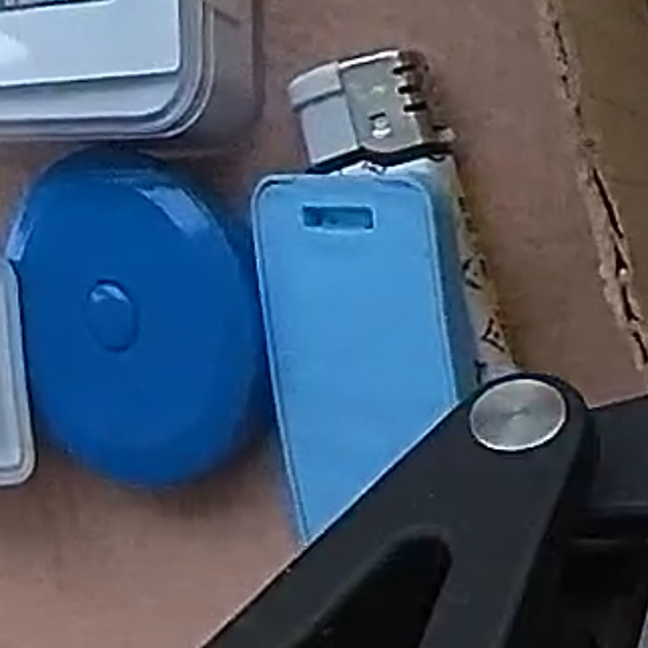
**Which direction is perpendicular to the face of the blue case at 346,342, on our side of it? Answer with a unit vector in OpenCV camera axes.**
x=-0.66, y=0.10, z=-0.74

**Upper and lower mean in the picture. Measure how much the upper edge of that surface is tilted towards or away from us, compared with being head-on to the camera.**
towards us by 9 degrees

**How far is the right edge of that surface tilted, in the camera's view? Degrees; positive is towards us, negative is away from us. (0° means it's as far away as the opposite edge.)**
41

